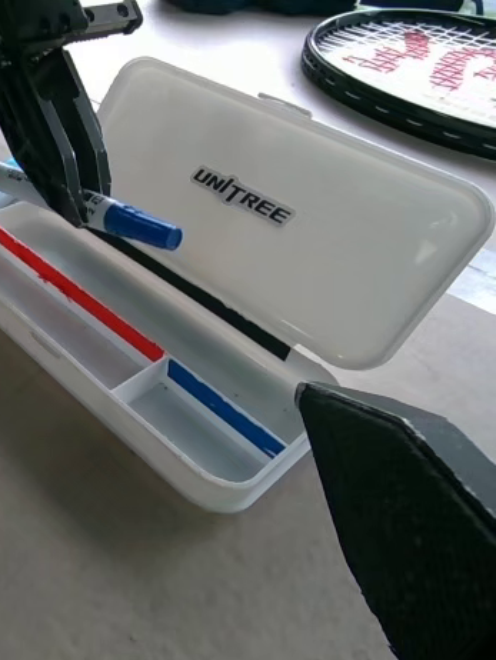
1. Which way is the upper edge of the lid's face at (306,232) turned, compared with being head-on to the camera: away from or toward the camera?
Away from the camera
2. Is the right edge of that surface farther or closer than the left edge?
Closer
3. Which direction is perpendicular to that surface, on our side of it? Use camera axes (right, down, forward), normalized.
x=-0.33, y=-0.10, z=-0.94
